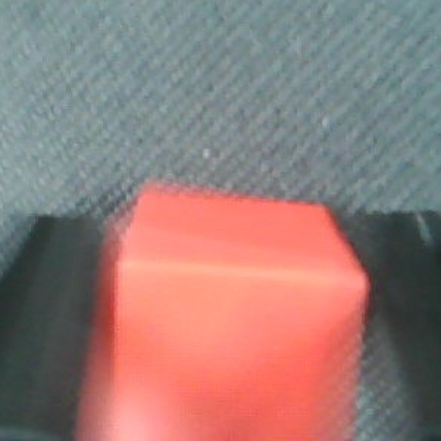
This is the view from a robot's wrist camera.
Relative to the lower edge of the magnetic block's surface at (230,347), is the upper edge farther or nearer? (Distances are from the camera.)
Nearer.
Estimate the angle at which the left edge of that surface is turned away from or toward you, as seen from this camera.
Toward me by 4°.
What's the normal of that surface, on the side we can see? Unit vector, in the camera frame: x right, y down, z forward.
(0.05, 0.34, -0.94)
